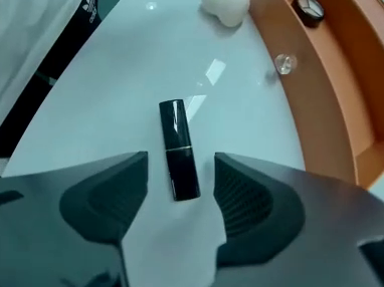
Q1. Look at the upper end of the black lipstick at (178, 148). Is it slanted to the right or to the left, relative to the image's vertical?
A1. Left

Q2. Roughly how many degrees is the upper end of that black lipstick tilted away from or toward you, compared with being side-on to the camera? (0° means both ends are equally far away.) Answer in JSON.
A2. {"direction": "toward", "degrees": 6}

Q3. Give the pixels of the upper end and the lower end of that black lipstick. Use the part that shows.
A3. (171, 100) and (186, 199)

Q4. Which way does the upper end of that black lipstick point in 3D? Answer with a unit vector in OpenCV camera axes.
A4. (-0.16, -0.98, -0.08)

